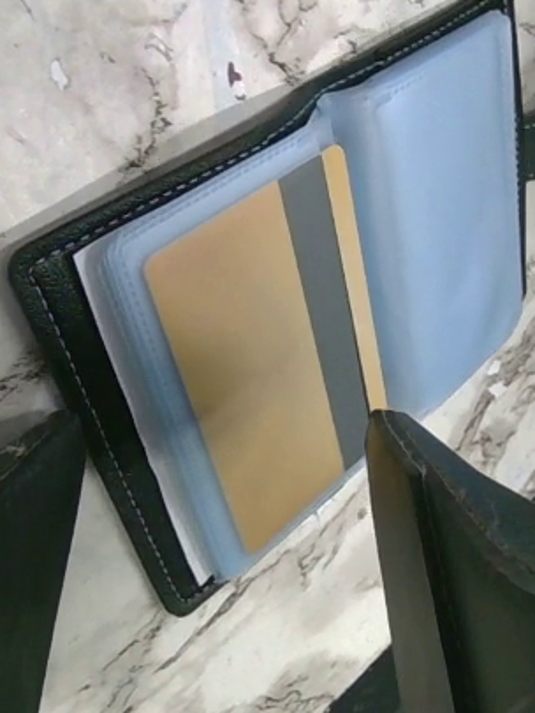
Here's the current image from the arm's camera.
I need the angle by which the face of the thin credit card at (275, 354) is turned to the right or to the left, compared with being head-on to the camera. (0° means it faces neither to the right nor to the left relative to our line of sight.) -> 44° right.
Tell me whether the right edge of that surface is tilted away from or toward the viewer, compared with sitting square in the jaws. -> Away.
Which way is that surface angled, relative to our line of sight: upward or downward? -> Down.
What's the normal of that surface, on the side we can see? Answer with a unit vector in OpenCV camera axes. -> (0.65, 0.30, -0.70)
